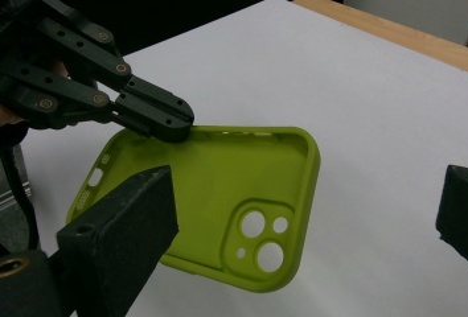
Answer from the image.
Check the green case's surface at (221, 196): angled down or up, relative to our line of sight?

up

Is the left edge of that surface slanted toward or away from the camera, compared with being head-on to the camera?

away from the camera

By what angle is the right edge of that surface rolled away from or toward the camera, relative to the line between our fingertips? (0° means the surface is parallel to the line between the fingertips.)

23 deg toward the camera

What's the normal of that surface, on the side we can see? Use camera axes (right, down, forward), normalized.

(-0.50, -0.44, -0.74)

